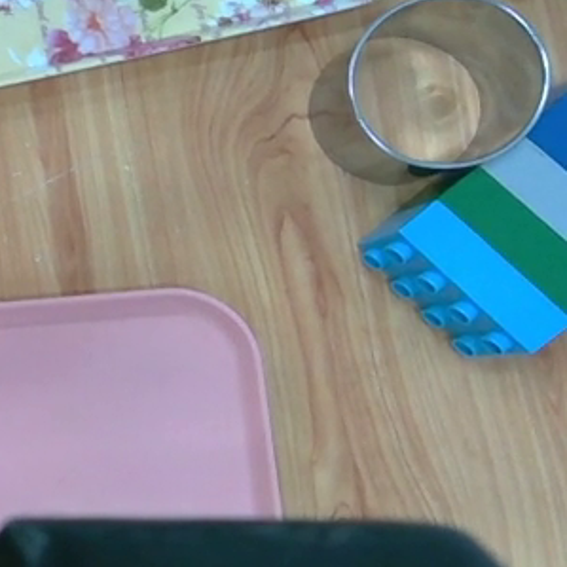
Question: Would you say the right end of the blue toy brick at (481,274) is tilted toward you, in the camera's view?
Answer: no

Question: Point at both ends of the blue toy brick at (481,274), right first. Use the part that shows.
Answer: (555,340) and (415,213)

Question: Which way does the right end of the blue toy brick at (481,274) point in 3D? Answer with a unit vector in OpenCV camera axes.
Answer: x=0.64, y=0.75, z=0.16

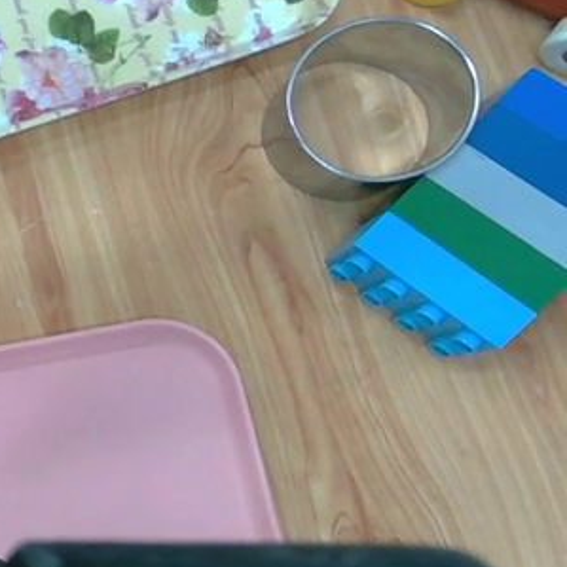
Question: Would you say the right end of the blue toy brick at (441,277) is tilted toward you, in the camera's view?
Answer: no

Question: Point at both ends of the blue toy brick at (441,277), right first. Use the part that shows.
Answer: (521,333) and (369,226)

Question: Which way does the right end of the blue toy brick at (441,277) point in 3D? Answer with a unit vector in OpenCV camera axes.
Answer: x=0.74, y=0.67, z=0.10

